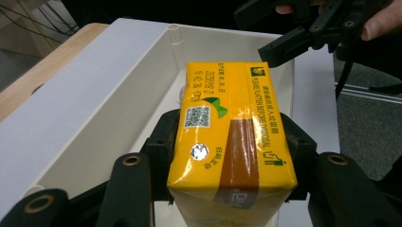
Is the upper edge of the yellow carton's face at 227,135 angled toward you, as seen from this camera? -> No
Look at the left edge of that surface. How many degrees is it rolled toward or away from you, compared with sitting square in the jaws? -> Away from me by 1°
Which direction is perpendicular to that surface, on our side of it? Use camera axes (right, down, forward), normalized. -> x=-0.02, y=-0.58, z=-0.82
